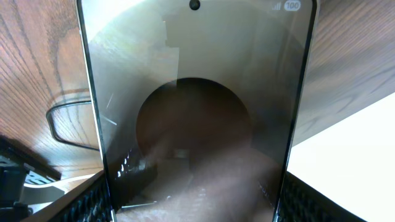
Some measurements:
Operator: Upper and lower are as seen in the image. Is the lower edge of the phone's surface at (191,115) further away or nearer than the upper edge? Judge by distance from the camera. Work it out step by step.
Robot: Normal (right, down, forward): (0.01, 0.27, -0.96)
Result: further away
